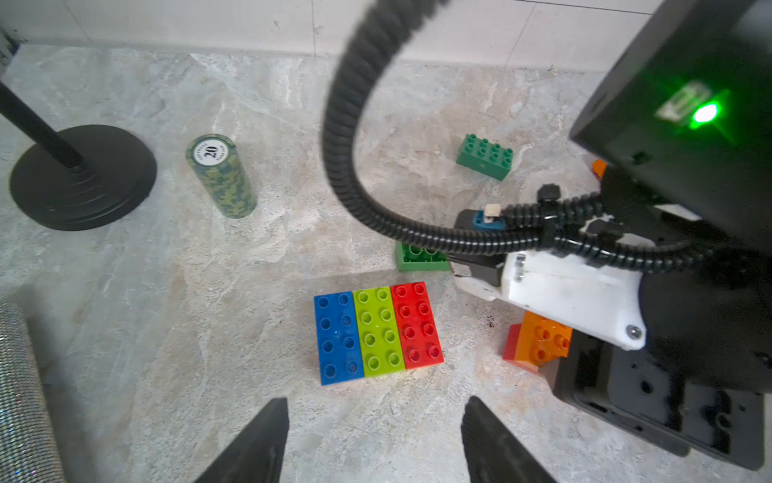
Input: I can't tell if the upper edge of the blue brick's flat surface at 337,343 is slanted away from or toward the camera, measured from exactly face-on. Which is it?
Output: Away from the camera
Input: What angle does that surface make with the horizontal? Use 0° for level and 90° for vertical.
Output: 4 degrees
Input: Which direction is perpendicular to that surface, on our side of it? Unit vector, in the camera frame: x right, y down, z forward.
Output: (0.21, -0.49, -0.85)
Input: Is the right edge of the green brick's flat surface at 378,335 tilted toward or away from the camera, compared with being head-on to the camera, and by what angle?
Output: Away from the camera by 8 degrees
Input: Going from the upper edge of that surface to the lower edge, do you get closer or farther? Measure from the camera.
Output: Closer
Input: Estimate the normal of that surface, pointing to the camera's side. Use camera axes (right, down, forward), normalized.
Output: (0.17, -0.47, -0.87)
